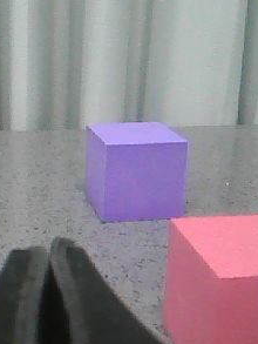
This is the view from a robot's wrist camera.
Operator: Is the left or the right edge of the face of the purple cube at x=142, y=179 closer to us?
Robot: Left
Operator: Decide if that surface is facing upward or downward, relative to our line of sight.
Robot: Down
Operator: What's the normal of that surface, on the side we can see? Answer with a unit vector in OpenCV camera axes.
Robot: [0.31, 0.35, -0.89]
